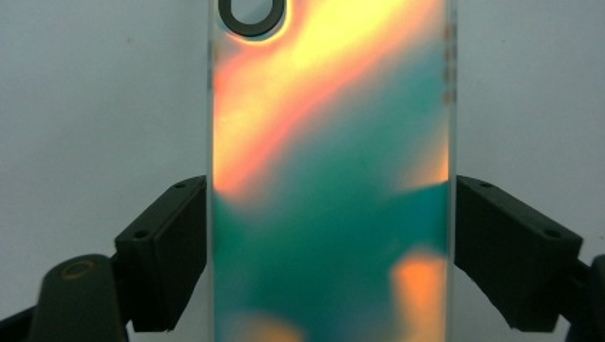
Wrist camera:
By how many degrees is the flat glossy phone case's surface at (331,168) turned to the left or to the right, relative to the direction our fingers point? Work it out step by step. Normal (right, down, forward): x=0.01, y=0.01, z=-1.00
Fingers: x=0.00, y=-0.30, z=0.95
Result: 0 degrees
